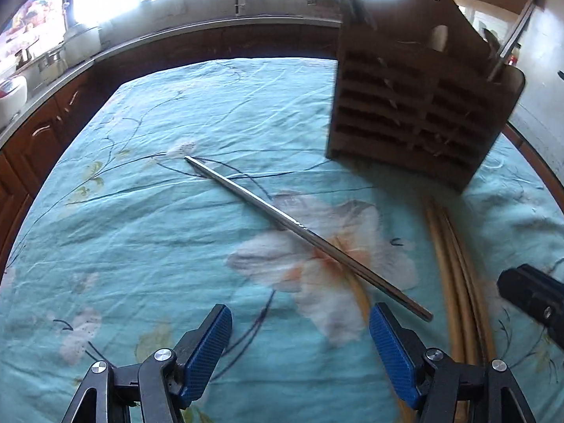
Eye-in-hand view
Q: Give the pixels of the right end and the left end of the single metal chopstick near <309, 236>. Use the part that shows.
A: <432, 318> and <185, 156>
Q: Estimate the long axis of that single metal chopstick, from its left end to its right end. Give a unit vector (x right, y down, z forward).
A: [0.77, 0.49, -0.41]
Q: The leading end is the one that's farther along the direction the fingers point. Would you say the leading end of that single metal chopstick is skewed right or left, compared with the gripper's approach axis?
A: Left
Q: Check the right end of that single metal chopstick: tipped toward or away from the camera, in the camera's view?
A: Toward
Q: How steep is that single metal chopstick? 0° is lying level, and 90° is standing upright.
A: 1°
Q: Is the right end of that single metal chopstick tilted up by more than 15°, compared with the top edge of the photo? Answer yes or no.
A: No
